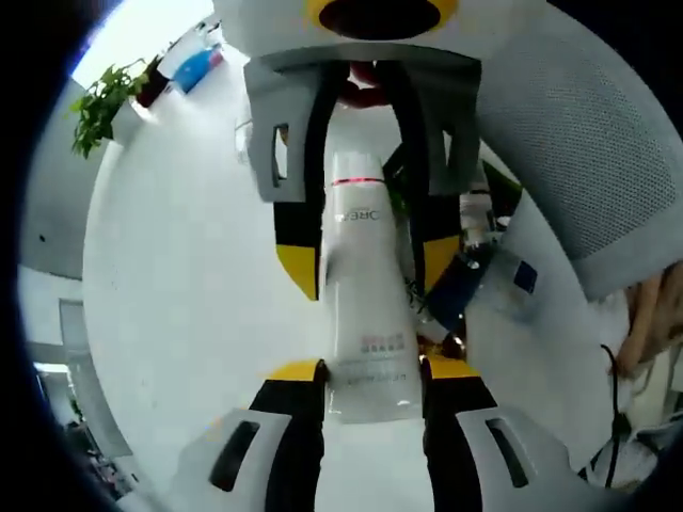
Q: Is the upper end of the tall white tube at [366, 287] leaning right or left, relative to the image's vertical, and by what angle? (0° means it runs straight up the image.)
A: 5° left
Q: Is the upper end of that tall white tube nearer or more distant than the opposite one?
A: more distant
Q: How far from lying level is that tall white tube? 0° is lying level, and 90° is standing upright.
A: 12°
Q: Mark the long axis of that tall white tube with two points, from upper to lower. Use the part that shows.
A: [354, 151] and [378, 421]
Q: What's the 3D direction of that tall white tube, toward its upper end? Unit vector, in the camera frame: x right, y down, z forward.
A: x=-0.05, y=-0.92, z=0.39
